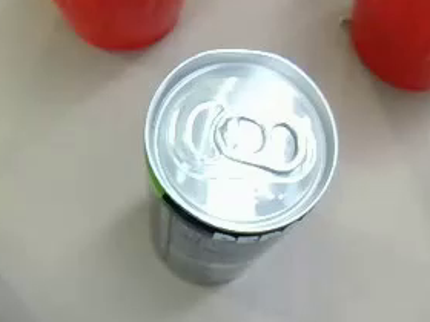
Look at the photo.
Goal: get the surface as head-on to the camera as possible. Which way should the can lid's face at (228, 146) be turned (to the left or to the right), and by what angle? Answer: Turn it 7 degrees left.
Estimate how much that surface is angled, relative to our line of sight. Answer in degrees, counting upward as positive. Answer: 15
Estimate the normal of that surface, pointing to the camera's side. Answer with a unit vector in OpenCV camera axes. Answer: x=0.10, y=-0.24, z=-0.97
